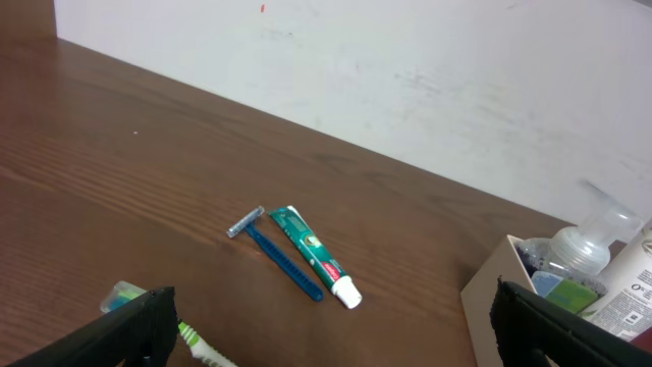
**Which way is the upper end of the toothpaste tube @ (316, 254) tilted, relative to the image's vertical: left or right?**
left

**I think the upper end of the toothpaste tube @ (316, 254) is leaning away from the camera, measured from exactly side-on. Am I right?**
yes

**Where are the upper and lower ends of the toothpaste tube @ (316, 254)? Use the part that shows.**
(278, 205) and (356, 306)

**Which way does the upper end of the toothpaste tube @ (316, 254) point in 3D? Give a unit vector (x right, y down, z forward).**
[-0.55, -0.55, 0.63]

